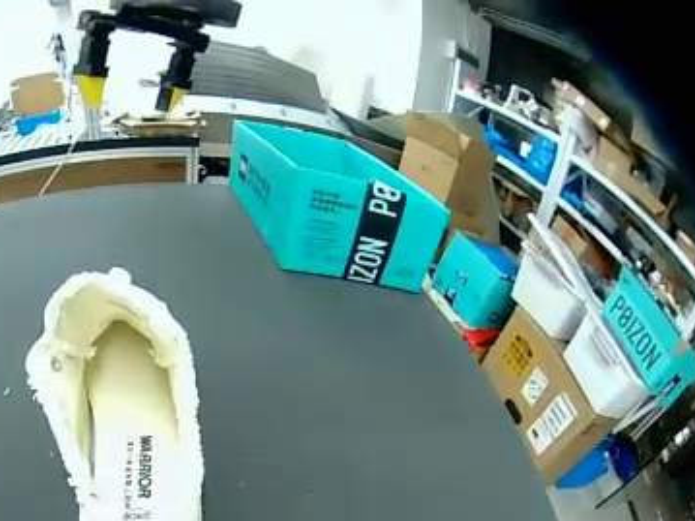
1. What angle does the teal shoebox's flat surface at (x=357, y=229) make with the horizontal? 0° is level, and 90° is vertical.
90 degrees.
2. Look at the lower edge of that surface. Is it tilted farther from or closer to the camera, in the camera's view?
Farther.
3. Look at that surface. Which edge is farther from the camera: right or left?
Right.
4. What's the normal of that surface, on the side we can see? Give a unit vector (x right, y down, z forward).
x=0.35, y=0.50, z=-0.79
